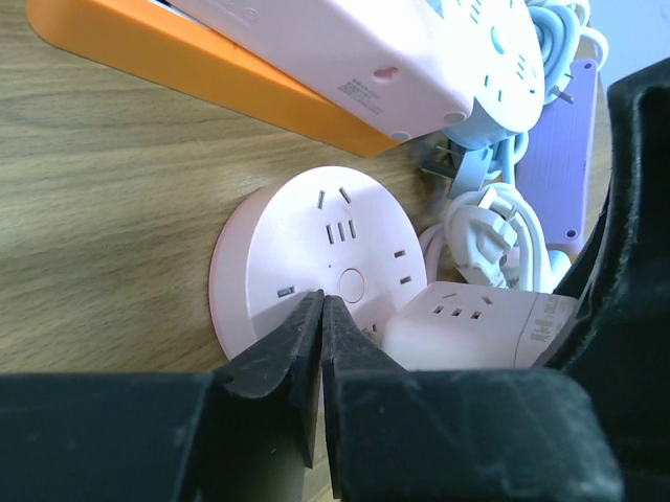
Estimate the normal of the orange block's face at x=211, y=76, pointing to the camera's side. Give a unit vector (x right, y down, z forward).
[0.00, 0.99, -0.17]
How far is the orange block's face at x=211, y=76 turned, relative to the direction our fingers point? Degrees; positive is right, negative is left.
0
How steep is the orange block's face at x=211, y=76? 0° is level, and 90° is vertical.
89°
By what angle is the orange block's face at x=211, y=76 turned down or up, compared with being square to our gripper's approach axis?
Down by 30°
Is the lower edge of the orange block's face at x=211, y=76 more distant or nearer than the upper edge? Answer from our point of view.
More distant
